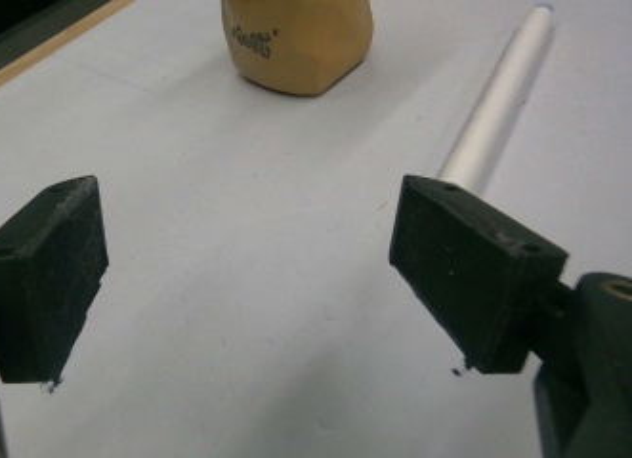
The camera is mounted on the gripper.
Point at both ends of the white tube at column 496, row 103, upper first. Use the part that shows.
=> column 547, row 4 and column 455, row 185
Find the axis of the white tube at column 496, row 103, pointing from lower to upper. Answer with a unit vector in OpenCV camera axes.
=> x=0.47, y=-0.72, z=0.51
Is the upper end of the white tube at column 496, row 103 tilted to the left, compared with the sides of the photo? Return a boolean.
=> False
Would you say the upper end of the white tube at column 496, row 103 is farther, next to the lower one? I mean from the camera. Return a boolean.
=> True
